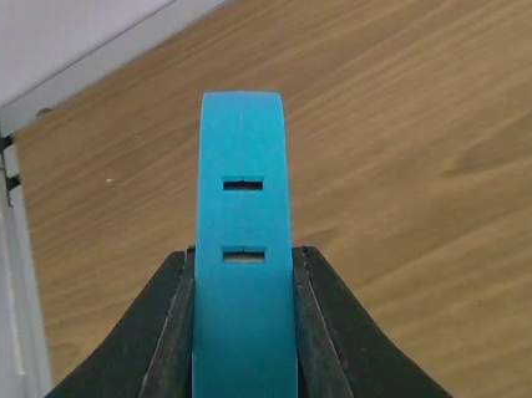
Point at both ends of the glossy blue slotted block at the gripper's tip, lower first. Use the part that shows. (248, 397) and (240, 92)
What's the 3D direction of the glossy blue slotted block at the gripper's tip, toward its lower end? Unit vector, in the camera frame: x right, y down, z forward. [0.04, 0.95, -0.30]
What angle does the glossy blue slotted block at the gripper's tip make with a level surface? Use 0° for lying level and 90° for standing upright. 9 deg
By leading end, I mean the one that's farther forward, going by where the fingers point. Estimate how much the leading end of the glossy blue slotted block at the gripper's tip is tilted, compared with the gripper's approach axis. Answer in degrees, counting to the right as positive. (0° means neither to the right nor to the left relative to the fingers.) -1
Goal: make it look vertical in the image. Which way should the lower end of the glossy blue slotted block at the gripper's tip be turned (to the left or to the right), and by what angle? turn it 1 deg to the left
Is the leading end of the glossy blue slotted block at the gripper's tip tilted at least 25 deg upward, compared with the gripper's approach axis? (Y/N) Y
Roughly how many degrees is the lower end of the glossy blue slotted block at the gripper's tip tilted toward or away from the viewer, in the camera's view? 15 deg toward the viewer
